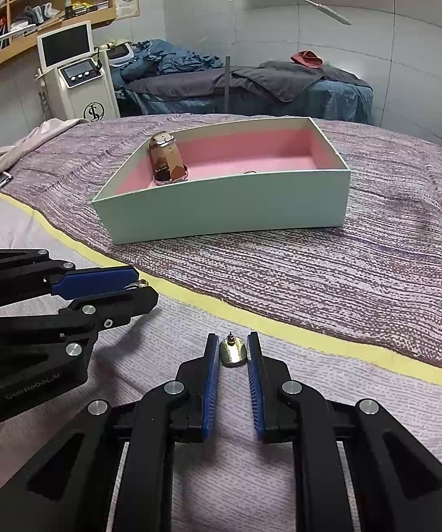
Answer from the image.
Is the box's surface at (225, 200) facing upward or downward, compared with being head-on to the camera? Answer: downward
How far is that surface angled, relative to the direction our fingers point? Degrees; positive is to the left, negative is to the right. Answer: 4
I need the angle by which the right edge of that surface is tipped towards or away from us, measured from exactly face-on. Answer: towards us by 6 degrees
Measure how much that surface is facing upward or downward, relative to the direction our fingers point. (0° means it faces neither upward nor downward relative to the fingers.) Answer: downward by 35 degrees
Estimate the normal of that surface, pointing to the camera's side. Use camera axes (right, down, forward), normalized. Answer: (-0.09, 0.74, -0.66)
